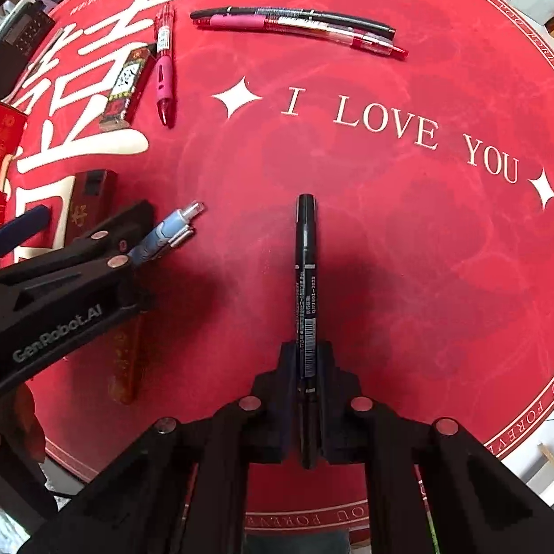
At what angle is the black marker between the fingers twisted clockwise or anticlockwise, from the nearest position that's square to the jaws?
Anticlockwise by 1 deg.
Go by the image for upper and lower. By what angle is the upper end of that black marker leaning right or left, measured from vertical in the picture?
Left by 1 deg.
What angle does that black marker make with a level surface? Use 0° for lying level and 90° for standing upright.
12 deg.
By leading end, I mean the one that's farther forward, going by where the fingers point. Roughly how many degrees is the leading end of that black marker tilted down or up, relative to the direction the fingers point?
Up by 68 deg.
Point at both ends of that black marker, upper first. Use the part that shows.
(305, 194) and (309, 468)
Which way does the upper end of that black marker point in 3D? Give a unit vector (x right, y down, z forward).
(0.00, -0.99, 0.14)
